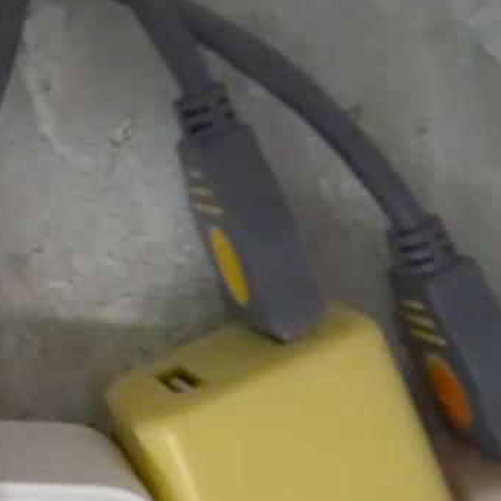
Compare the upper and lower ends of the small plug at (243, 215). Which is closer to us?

upper

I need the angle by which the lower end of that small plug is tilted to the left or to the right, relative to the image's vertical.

22° right

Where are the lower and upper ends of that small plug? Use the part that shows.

(293, 340) and (194, 93)

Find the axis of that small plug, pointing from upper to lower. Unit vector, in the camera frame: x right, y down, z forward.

x=0.35, y=0.91, z=0.24

